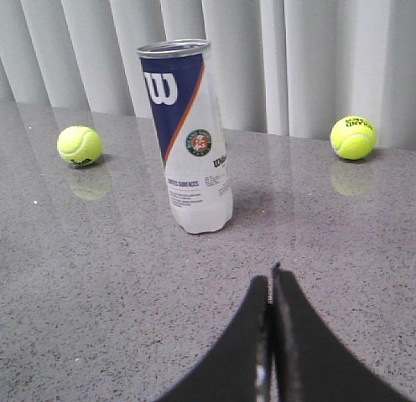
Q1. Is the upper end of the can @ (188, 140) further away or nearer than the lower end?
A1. nearer

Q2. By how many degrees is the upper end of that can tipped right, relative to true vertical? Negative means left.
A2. -1

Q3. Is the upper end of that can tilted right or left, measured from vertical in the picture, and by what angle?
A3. left by 10°

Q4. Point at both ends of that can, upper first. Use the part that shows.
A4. (170, 40) and (204, 232)

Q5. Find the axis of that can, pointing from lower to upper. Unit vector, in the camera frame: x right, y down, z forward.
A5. x=-0.14, y=-0.85, z=-0.50

